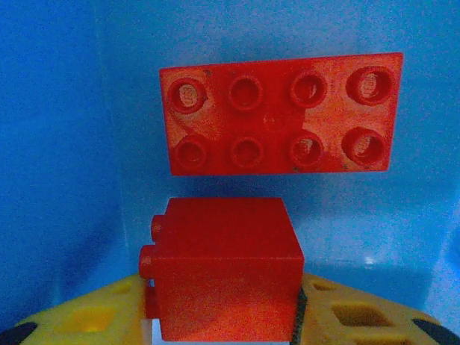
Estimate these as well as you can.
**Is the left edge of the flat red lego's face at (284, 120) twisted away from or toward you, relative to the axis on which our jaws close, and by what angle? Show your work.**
Normal (right, down, forward): [-0.06, 0.30, -0.95]
Line between the fingertips: [1.00, -0.01, 0.03]
Result: Away from me by 5 degrees.

